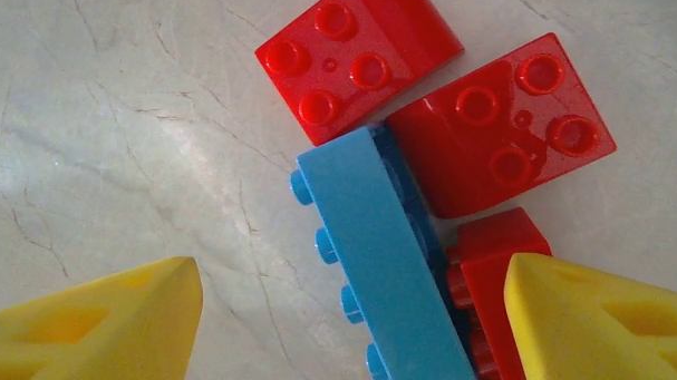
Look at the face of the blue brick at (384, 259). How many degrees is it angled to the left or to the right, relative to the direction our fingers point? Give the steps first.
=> Normal (right, down, forward): (-0.23, 0.19, -0.95)
Fingers: (0.02, -0.59, 0.81)
Result: 13° to the left
